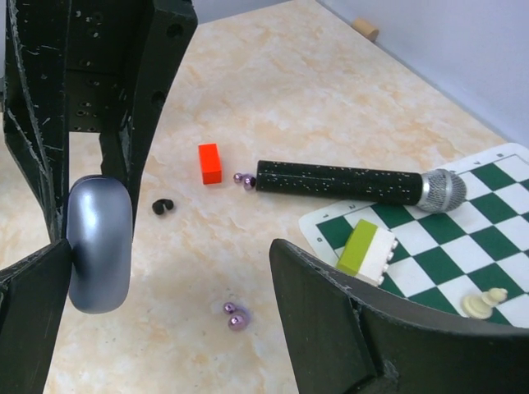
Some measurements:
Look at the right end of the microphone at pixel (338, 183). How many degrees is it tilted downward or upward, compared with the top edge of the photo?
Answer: 6° down
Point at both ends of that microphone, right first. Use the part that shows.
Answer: (465, 195) and (236, 173)
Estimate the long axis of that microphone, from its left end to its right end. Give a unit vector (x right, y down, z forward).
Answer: [0.99, 0.11, 0.01]
